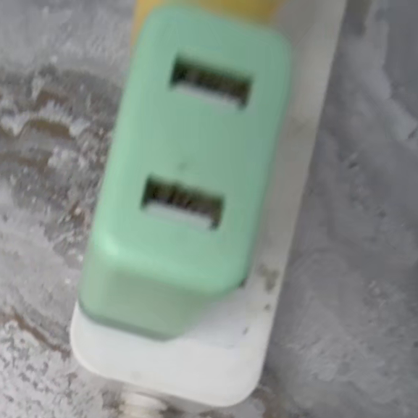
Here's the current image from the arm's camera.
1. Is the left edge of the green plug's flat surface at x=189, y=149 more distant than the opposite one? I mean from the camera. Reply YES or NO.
NO
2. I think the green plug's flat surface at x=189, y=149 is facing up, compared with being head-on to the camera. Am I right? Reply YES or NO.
YES
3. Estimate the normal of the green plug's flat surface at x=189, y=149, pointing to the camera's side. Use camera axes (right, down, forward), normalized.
(0.24, -0.33, -0.91)
